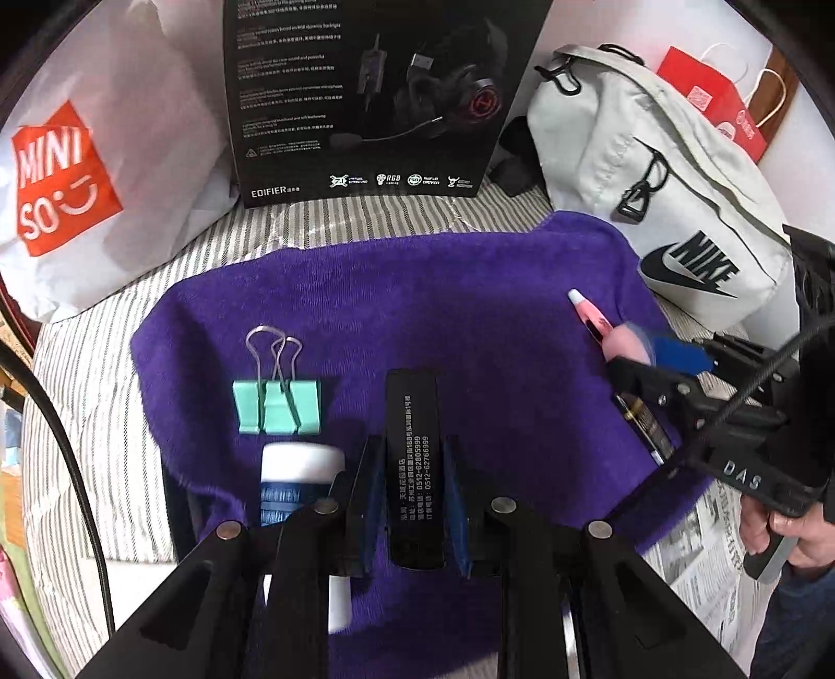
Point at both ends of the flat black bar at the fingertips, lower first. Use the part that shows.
416,570 and 410,368
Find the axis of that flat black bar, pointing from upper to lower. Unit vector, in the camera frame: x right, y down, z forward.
x=0.03, y=0.88, z=-0.48
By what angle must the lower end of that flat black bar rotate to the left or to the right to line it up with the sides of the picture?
turn it left by 2°
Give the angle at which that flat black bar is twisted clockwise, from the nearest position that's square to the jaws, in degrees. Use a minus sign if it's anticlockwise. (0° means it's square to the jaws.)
-2
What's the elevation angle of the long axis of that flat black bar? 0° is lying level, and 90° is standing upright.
3°
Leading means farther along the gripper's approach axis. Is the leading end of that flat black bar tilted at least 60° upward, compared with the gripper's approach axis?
nope
